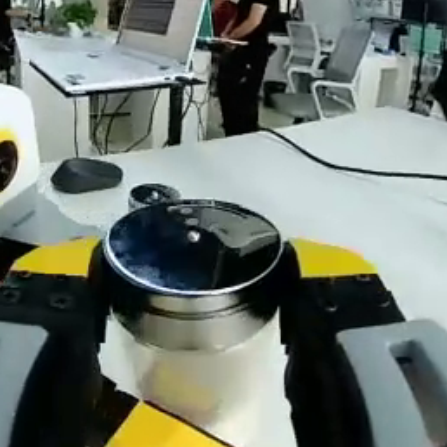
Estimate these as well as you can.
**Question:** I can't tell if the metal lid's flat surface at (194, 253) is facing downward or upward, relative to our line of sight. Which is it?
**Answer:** Up

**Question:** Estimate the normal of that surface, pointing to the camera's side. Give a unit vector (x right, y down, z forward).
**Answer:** (0.02, -0.77, -0.64)

